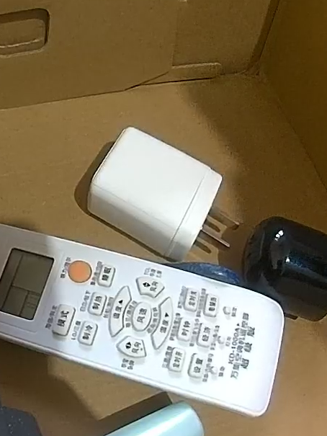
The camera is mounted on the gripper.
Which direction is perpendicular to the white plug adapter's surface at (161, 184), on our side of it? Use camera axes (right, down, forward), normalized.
(0.20, -0.44, -0.88)
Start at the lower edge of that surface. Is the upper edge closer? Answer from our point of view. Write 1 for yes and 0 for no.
0
